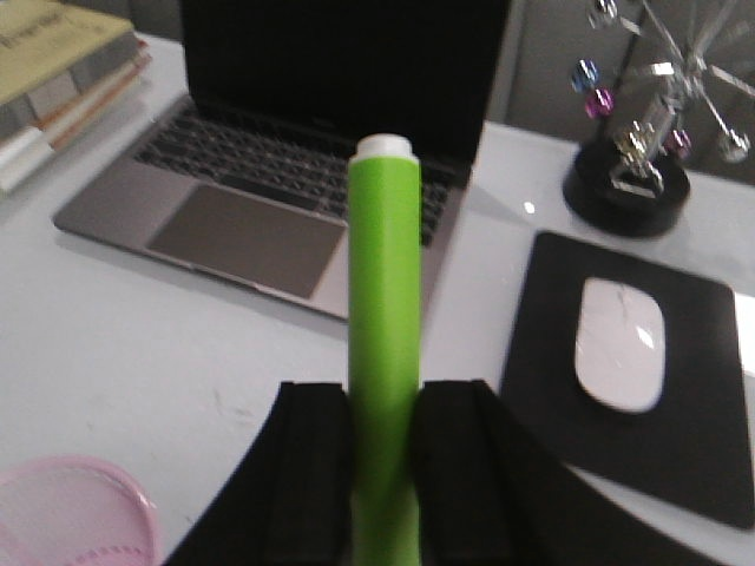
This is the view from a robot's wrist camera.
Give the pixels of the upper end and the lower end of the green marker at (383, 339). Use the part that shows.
(384, 135) and (381, 565)
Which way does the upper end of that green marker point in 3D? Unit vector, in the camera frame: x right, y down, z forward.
x=0.01, y=-1.00, z=0.02
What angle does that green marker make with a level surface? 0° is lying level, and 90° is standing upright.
39°
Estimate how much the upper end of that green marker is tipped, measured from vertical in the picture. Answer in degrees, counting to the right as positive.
0
